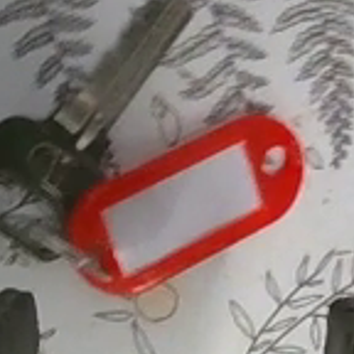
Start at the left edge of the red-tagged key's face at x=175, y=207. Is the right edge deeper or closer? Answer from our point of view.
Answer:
Deeper.
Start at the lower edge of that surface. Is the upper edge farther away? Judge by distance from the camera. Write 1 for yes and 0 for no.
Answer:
0
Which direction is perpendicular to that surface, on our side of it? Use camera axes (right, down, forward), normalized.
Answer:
x=0.42, y=0.16, z=-0.89
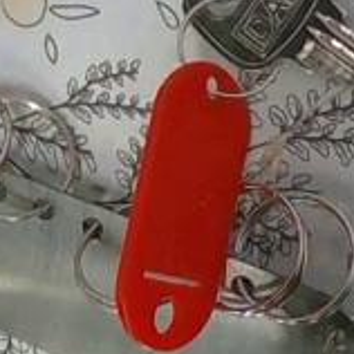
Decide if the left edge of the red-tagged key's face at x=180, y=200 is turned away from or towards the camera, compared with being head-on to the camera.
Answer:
Towards.
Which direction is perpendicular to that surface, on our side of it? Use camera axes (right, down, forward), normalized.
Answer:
x=0.56, y=0.01, z=-0.83
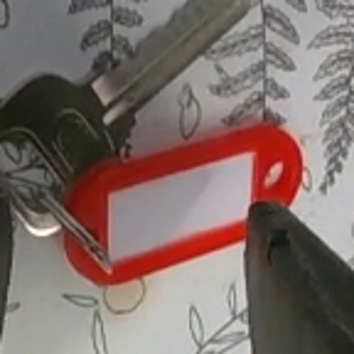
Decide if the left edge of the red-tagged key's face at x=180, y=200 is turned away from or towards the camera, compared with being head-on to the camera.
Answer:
Towards.
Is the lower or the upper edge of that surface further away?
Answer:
Lower.
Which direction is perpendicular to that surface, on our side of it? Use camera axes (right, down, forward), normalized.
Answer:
x=0.55, y=0.35, z=-0.76
